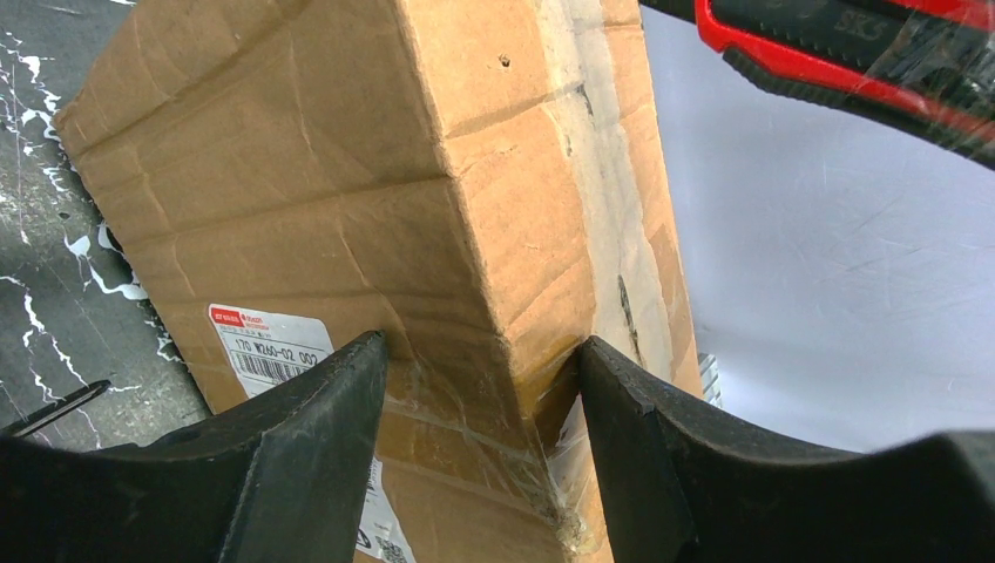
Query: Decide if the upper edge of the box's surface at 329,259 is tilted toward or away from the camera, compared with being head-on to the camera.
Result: Toward the camera
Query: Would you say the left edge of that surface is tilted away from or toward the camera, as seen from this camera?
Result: Away from the camera
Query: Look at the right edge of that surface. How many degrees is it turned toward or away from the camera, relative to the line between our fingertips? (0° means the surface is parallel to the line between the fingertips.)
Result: Toward the camera by 33 degrees
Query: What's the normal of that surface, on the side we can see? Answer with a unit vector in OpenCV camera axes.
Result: x=-0.54, y=0.41, z=-0.74
